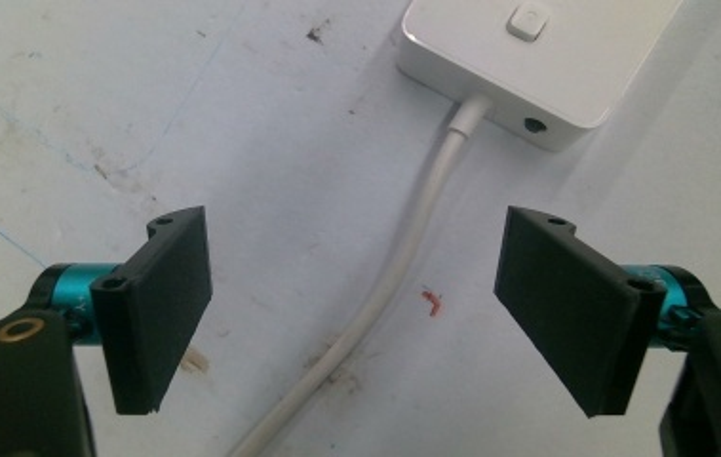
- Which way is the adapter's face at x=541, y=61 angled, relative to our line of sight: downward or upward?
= Up
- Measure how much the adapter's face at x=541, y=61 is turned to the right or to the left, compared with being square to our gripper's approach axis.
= 9 deg left
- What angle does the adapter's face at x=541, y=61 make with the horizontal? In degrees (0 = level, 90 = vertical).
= 1 deg
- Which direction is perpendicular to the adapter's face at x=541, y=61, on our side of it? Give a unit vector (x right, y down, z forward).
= [-0.04, -0.10, -0.99]
